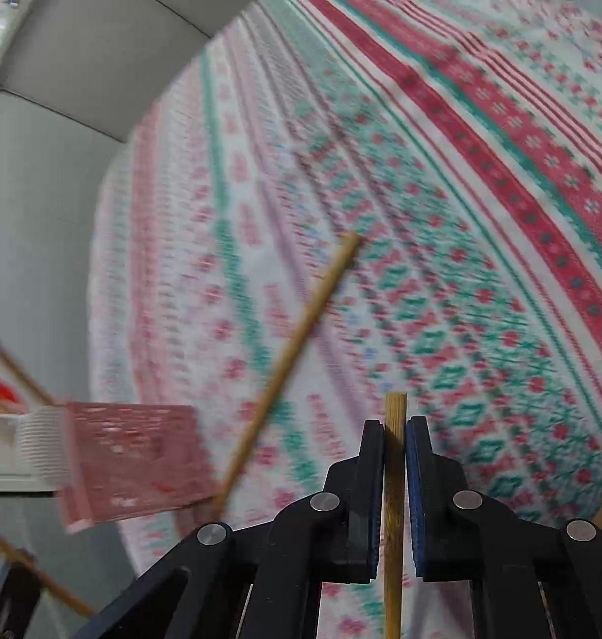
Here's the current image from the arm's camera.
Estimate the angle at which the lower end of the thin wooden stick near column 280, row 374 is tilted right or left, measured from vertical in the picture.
Left by 27°.

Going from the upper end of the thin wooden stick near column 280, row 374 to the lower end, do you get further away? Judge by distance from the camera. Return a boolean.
True

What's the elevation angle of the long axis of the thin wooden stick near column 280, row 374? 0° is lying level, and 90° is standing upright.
0°.

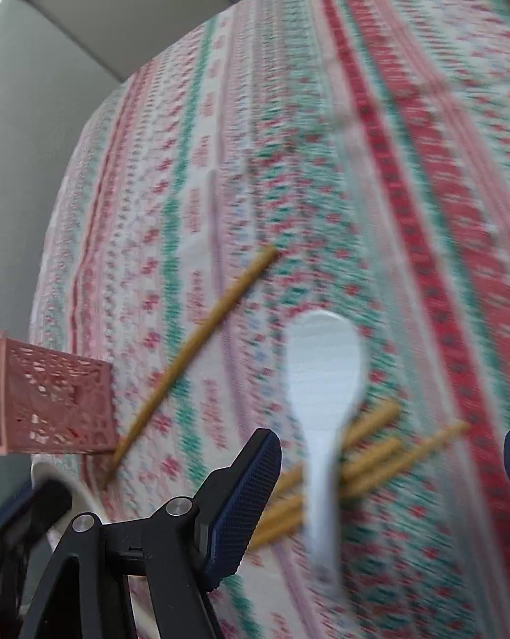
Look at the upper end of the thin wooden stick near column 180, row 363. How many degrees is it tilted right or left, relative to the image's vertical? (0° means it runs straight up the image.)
Right by 36°.

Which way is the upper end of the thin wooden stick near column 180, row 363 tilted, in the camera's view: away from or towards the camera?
Towards.

